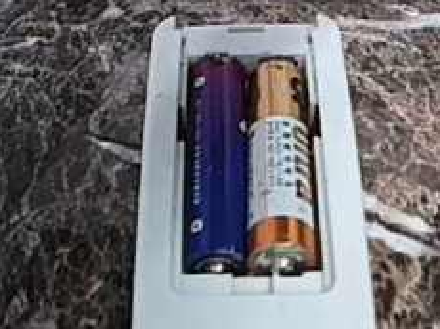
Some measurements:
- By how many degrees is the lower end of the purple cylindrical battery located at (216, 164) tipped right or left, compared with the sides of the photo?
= 0°
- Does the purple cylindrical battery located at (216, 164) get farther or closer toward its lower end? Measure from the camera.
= closer
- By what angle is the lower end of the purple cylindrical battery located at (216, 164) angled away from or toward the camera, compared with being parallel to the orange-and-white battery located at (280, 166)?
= 1° away
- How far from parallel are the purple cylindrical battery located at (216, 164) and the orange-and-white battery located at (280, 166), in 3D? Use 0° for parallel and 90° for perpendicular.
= 2°
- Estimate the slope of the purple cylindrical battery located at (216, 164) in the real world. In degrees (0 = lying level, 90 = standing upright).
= 0°
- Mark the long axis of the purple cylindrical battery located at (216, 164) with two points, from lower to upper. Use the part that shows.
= (216, 272) and (216, 56)
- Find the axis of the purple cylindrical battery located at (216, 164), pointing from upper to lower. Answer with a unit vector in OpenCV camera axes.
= x=0.00, y=0.80, z=-0.60
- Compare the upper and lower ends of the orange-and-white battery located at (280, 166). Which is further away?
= upper
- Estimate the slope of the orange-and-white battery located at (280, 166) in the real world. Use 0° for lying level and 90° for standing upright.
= 1°
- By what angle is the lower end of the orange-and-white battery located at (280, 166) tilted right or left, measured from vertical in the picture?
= 1° right
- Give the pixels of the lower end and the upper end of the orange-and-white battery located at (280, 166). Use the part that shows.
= (281, 272) and (278, 60)
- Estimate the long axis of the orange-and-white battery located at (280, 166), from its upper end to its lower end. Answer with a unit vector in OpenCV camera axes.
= x=-0.03, y=0.79, z=-0.61
